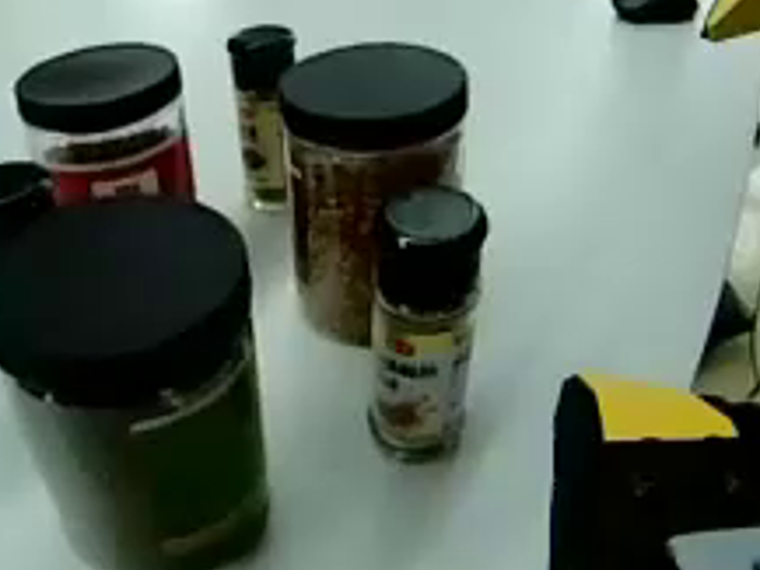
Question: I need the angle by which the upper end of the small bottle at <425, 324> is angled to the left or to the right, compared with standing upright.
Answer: 2° left

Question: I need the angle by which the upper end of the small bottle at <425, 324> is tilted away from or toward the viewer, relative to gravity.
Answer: 4° away

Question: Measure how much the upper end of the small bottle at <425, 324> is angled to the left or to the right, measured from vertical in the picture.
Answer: 2° right

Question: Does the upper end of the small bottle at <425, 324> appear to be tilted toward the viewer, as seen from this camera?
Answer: yep

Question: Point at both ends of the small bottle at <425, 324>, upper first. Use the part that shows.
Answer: <425, 187> and <417, 460>

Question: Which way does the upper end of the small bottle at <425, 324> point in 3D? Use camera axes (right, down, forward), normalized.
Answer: x=-0.04, y=-0.81, z=-0.58

